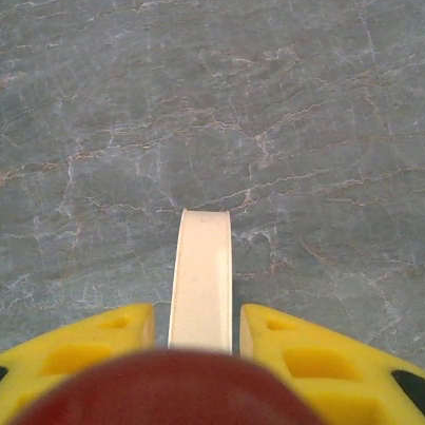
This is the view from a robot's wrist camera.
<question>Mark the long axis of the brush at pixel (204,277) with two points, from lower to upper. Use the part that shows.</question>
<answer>(199,349) and (209,210)</answer>
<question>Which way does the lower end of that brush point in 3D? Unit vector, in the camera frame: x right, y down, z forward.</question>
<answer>[-0.06, 0.88, -0.47]</answer>
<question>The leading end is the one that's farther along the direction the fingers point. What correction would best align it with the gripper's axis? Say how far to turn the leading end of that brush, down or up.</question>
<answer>Turn it down by 30 deg.</answer>
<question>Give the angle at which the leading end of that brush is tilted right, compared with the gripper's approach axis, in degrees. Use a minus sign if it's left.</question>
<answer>5</answer>
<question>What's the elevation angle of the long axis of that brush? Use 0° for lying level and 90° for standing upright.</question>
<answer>8 deg.</answer>
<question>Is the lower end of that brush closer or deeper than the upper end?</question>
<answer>Closer.</answer>
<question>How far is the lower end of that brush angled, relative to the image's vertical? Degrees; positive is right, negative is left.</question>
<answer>-4</answer>
